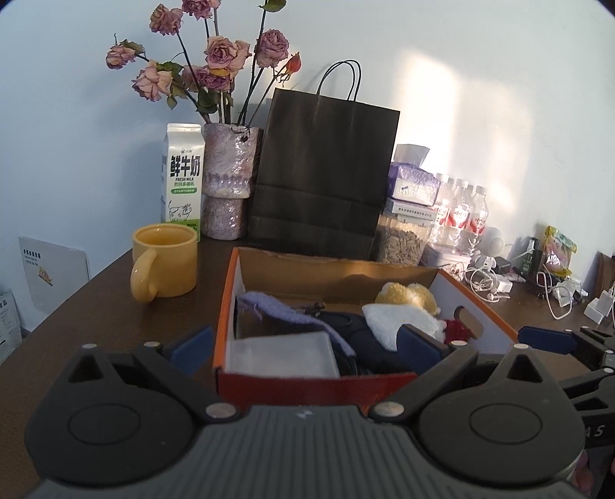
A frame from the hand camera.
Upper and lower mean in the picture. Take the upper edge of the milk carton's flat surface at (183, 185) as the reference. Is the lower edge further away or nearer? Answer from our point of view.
Further away
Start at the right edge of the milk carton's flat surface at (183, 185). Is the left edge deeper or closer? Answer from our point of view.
Closer
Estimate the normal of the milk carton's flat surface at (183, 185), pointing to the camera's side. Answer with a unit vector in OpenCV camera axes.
[0.60, 0.36, -0.72]
